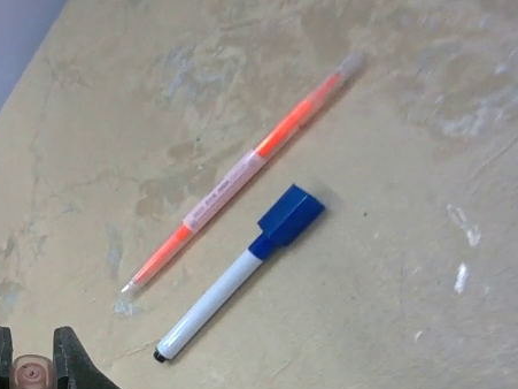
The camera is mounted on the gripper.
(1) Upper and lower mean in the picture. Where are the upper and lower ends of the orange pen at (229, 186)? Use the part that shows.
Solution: (360, 52) and (124, 294)
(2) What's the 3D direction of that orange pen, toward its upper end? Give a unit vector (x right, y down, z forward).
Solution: x=0.69, y=-0.71, z=-0.14
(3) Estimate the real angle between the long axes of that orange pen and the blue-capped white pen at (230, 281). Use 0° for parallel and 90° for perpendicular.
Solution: 5 degrees
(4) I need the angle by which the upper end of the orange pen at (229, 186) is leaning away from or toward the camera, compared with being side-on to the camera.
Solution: toward the camera by 10 degrees
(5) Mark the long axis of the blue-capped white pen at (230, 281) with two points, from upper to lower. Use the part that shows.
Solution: (311, 195) and (156, 359)
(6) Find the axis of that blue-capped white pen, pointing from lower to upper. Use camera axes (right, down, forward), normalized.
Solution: x=0.63, y=-0.77, z=-0.11
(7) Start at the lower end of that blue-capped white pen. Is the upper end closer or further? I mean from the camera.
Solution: closer
